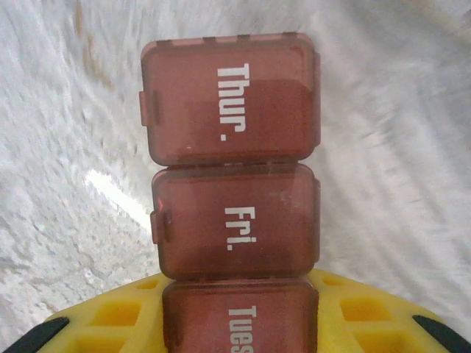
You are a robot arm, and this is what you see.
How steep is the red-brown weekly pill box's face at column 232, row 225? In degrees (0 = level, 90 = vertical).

3°

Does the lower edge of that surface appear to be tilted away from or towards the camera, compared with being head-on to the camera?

away from the camera

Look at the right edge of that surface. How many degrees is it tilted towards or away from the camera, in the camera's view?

3° towards the camera

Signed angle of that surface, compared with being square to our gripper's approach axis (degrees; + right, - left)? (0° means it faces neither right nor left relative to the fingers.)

-2

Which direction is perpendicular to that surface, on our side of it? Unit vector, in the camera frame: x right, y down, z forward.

[-0.04, 0.17, -0.99]

